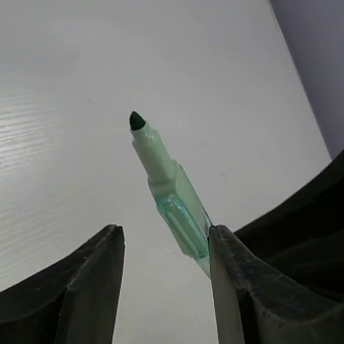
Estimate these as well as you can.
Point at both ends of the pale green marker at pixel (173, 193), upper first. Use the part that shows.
(132, 112) and (213, 274)
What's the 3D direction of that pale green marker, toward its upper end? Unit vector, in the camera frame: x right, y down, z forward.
[-0.39, -0.80, -0.46]
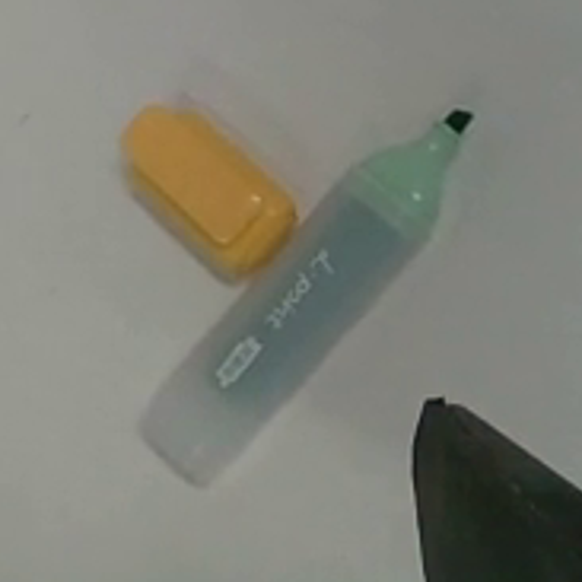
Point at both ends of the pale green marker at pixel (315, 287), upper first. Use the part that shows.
(466, 113) and (166, 458)
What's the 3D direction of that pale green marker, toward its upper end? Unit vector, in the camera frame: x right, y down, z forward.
[0.65, -0.76, -0.04]
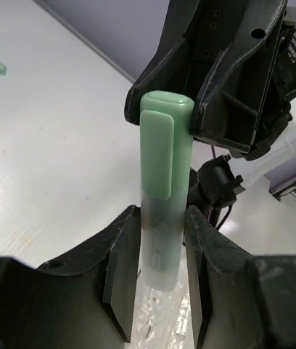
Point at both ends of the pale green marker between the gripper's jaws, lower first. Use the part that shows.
(159, 291) and (169, 91)
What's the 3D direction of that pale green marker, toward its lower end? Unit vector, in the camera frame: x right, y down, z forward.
[-0.01, 0.83, 0.56]
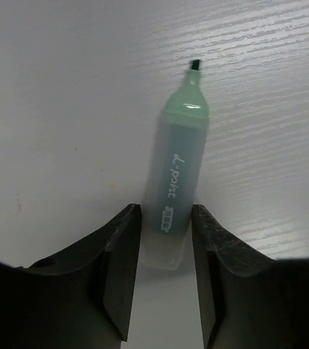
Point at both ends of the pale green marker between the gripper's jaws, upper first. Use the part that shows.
(197, 59) and (156, 267)
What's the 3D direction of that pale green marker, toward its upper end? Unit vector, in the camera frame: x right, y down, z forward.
[0.18, -0.97, -0.14]
